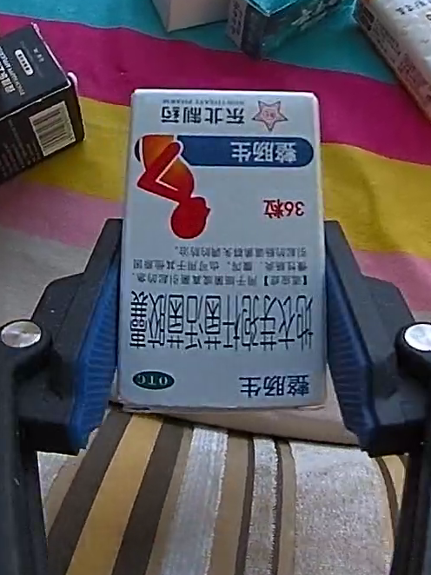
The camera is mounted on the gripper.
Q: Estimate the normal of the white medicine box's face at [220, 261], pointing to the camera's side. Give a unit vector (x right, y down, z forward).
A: x=0.02, y=-0.07, z=-1.00
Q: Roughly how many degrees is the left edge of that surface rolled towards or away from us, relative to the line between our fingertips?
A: towards us by 2 deg
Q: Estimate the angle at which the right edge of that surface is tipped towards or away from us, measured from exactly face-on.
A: away from us by 2 deg
